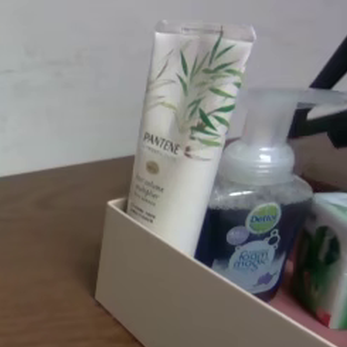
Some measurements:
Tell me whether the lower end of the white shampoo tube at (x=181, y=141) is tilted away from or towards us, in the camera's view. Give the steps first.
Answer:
Ends: lower (x=158, y=250); upper (x=206, y=18)
Axis, upper to lower (right, down, forward): (-0.14, 0.95, 0.27)
Result: Away from us
